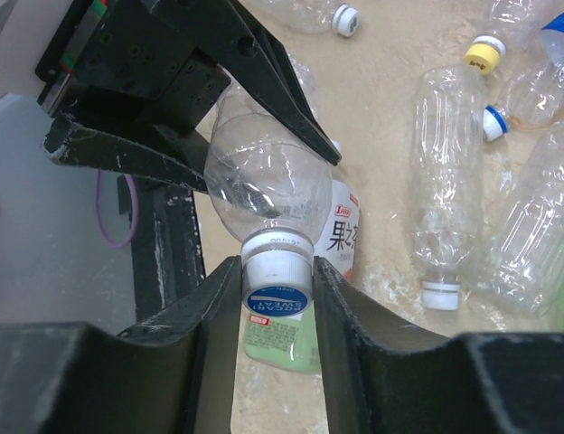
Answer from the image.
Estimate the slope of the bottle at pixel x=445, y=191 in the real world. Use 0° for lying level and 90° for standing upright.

14°

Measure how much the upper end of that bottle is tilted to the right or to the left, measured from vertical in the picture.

To the right by 4°

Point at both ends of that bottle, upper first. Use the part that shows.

x=453, y=66 and x=437, y=309

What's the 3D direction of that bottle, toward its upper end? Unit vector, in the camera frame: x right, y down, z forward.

x=0.06, y=-1.00, z=-0.01

